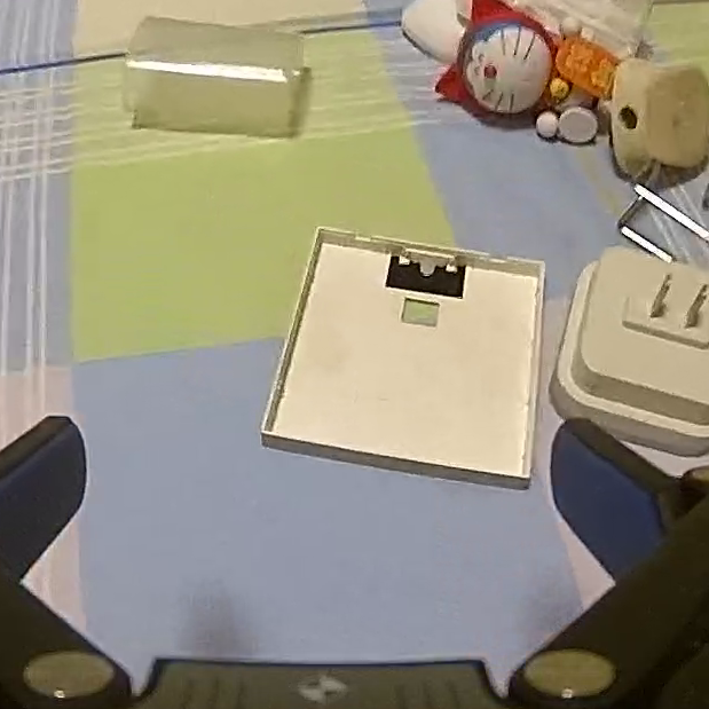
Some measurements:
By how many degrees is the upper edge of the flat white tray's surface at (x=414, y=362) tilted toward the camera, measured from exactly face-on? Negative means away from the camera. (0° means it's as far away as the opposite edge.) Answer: -32
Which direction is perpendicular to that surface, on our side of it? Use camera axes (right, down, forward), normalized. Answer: (0.03, -0.54, -0.84)
